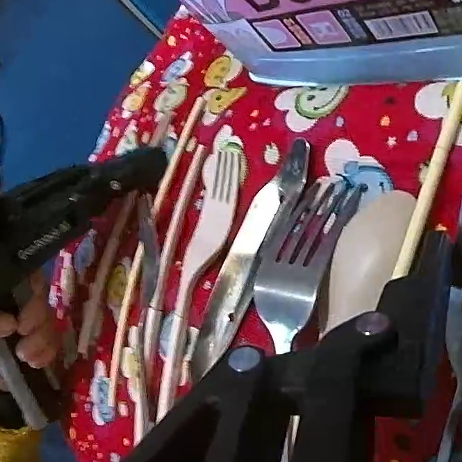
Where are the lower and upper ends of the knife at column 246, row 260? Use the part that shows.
column 196, row 382 and column 307, row 142
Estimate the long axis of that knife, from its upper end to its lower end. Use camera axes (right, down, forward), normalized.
(-0.46, 0.87, 0.17)
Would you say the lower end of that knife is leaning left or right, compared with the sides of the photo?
left
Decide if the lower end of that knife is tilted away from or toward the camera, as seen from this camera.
away from the camera
